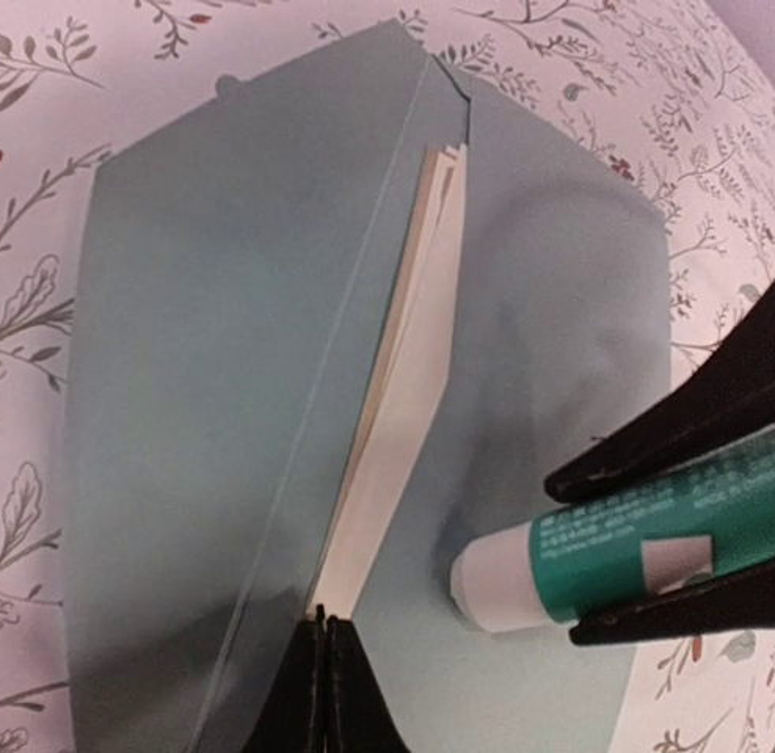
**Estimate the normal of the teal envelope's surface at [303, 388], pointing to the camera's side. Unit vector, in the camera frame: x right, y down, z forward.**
(0.45, -0.25, -0.86)

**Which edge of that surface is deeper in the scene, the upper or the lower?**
Upper.

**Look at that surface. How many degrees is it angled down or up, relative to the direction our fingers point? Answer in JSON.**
{"direction": "up", "degrees": 41}

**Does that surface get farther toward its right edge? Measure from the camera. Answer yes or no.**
Yes.

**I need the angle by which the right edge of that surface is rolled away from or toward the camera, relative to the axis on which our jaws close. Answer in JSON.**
{"direction": "away", "degrees": 20}

